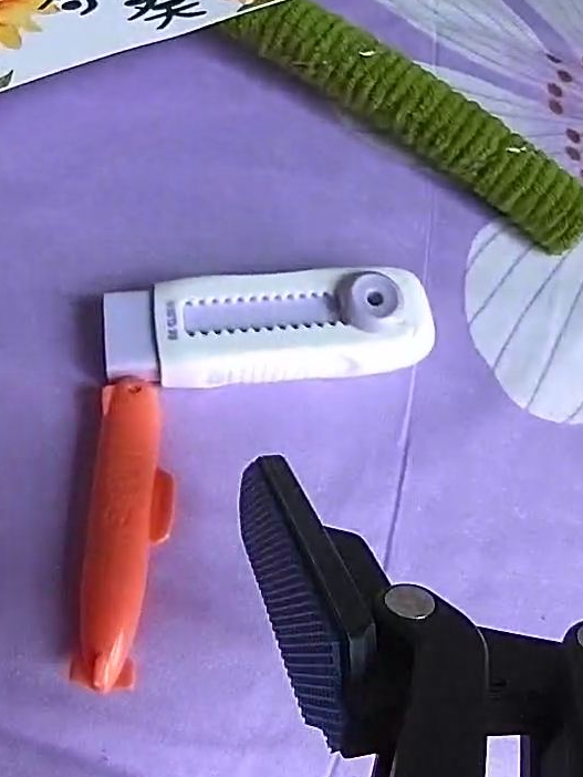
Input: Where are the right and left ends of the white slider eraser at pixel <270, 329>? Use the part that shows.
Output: <435, 319> and <104, 338>
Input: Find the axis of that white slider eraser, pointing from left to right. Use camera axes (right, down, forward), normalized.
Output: x=0.98, y=-0.06, z=0.18
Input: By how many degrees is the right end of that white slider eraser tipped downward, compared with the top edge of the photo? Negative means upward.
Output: -3
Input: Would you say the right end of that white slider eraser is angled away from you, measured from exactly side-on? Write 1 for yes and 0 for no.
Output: 1
